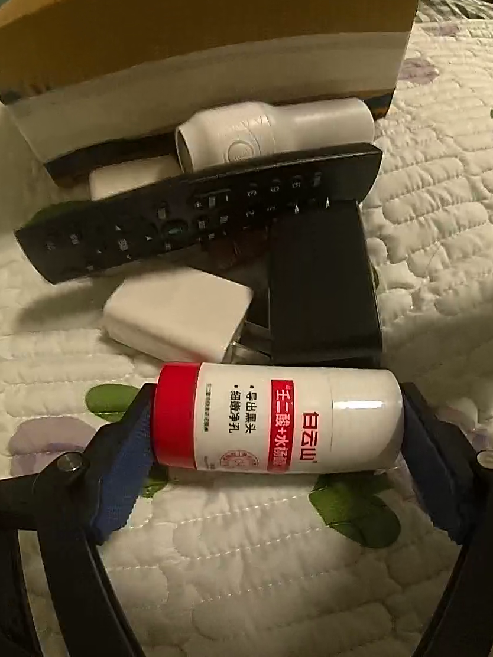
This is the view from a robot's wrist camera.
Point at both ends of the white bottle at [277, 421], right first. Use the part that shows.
[403, 420] and [152, 413]
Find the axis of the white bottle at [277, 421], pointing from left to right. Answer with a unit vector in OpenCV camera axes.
[1.00, 0.05, -0.02]
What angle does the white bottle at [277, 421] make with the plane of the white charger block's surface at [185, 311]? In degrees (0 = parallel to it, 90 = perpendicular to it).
3 deg
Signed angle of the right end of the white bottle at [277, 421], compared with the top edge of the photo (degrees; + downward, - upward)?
2
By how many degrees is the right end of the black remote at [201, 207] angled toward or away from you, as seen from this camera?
away by 3 deg
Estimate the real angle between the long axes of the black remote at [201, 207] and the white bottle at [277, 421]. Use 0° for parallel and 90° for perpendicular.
21 deg
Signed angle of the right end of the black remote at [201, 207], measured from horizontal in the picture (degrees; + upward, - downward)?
15
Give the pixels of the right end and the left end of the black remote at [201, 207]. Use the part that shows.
[384, 166] and [24, 266]
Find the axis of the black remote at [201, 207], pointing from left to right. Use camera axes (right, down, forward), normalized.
[0.95, -0.30, 0.07]
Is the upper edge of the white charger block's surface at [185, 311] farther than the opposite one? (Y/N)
Y
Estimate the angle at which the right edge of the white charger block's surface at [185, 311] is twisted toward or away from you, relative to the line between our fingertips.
away by 7 deg
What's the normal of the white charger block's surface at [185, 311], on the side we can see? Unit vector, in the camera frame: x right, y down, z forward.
[0.06, -0.55, -0.83]
